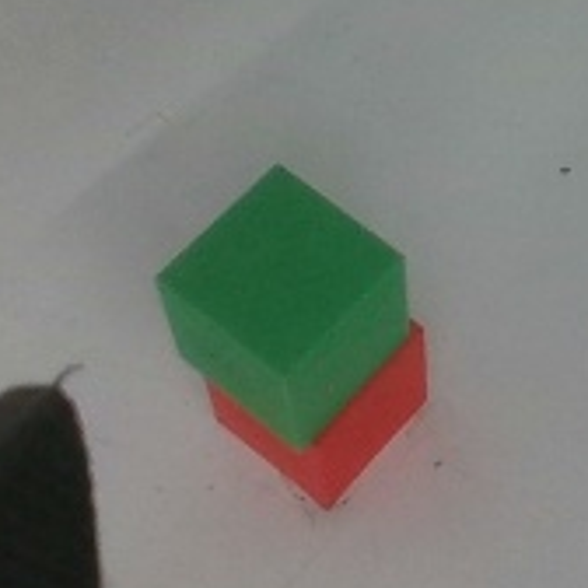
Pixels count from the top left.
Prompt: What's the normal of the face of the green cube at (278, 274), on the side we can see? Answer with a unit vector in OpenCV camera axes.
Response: [-0.12, -0.40, -0.91]

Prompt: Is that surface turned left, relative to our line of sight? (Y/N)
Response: Y

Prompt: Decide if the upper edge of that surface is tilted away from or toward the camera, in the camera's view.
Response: Away

